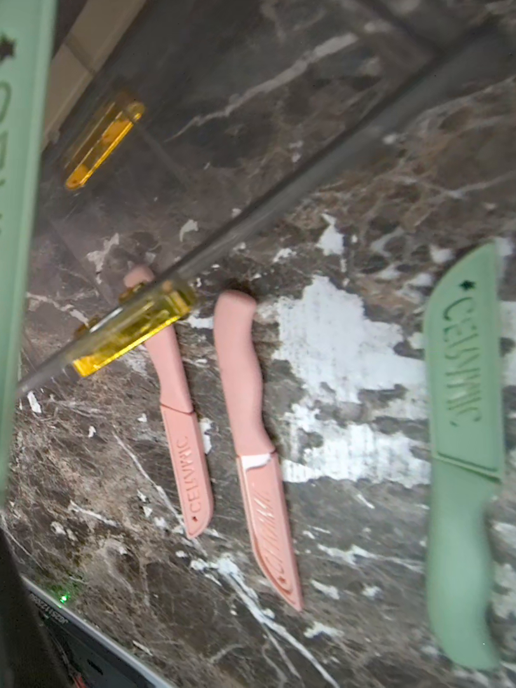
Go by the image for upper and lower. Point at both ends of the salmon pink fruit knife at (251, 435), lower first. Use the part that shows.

(286, 608) and (222, 292)

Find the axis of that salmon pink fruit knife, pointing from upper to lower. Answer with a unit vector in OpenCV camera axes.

(0.14, 0.94, 0.30)

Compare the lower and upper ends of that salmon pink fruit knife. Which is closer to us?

The upper end.

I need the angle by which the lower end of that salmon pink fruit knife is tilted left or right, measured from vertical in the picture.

11° right.

